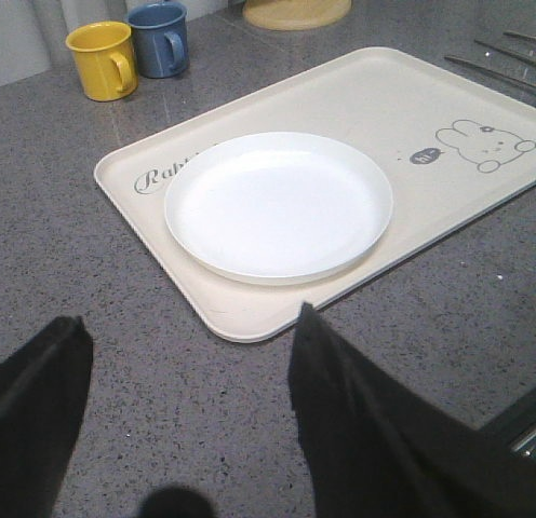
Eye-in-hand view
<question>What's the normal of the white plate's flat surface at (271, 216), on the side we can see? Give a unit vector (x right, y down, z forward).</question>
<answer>[-0.03, -0.68, -0.73]</answer>
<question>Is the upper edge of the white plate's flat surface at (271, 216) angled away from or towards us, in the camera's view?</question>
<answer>away</answer>
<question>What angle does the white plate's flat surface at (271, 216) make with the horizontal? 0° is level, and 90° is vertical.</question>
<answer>1°</answer>
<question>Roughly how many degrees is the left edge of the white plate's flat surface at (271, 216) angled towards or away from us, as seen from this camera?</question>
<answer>2° away</answer>
